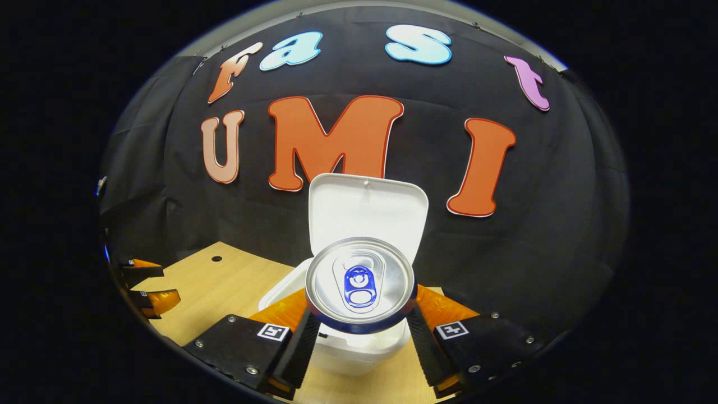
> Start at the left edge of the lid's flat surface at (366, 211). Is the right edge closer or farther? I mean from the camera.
Closer.
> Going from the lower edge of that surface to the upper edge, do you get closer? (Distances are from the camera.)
Yes.
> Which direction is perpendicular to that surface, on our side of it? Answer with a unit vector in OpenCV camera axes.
(-0.24, 0.31, -0.92)
